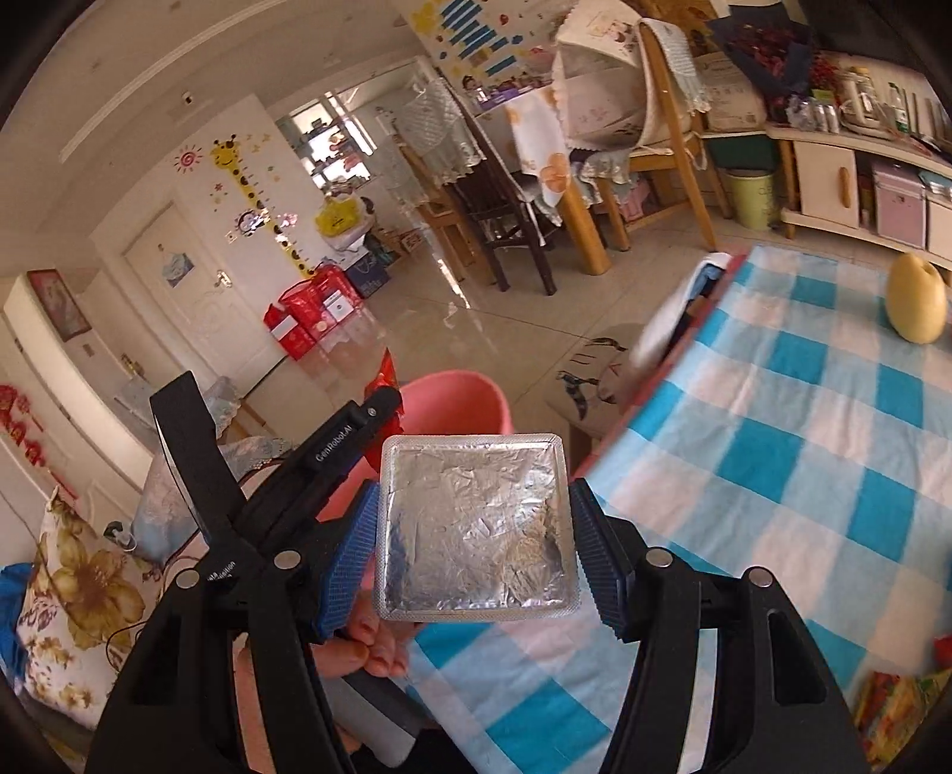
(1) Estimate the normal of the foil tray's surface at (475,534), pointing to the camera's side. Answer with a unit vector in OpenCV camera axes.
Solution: [0.02, -0.56, -0.83]
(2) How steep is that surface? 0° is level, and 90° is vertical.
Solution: 32 deg.
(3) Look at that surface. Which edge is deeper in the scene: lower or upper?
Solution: Upper.
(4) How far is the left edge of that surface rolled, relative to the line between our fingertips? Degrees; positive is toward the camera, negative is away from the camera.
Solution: 1
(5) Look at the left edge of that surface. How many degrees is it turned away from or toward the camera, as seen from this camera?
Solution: 1 deg toward.
